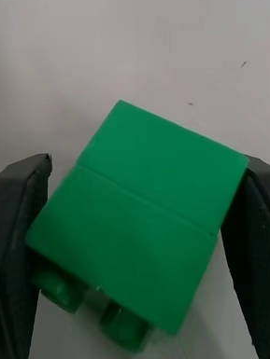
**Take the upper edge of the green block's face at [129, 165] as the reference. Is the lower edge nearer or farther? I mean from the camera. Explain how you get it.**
Normal (right, down, forward): x=0.05, y=-0.47, z=-0.88
Result: nearer

